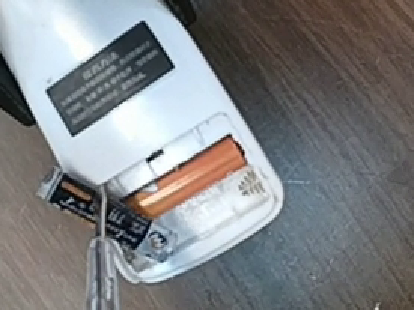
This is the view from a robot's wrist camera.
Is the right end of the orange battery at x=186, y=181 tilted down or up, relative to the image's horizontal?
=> Up
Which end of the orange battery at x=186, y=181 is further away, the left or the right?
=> Left
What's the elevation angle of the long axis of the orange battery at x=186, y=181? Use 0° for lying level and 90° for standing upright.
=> 12°
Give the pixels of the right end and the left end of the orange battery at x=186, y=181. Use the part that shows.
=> x=240, y=148 and x=132, y=213
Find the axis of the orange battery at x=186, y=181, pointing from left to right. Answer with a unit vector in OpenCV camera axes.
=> x=0.85, y=-0.52, z=-0.11
